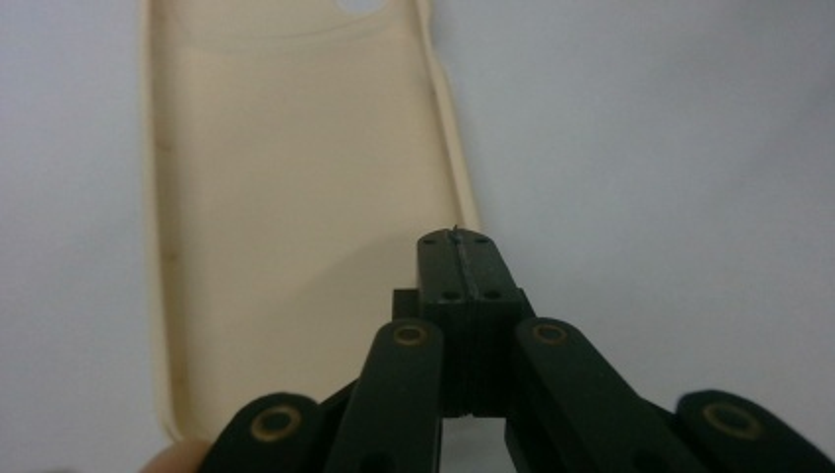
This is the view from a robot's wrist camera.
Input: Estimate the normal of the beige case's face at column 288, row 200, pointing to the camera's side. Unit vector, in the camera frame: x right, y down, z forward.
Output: [0.06, -0.25, -0.97]
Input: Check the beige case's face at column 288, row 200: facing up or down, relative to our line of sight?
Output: up
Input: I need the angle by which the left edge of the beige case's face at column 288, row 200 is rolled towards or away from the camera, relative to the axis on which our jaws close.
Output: towards the camera by 3°
